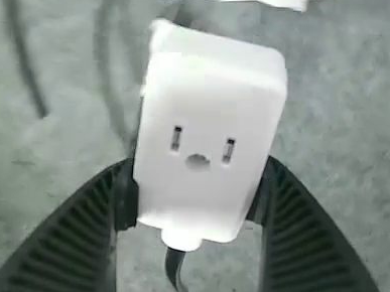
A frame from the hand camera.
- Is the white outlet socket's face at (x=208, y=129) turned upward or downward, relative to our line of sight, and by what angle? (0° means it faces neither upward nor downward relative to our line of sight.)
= 31 degrees down
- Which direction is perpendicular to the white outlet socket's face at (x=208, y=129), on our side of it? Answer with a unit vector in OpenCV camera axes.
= [-0.06, 0.54, -0.84]
